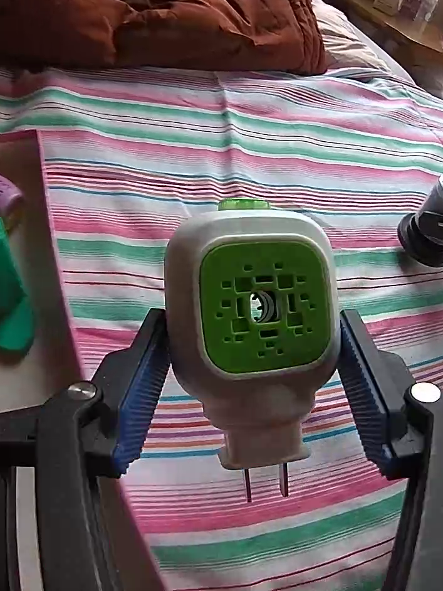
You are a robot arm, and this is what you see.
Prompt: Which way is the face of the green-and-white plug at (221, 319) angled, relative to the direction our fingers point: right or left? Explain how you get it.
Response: Normal (right, down, forward): (0.12, -0.04, -0.99)
Fingers: (0.06, -0.46, 0.89)
Result: Right.

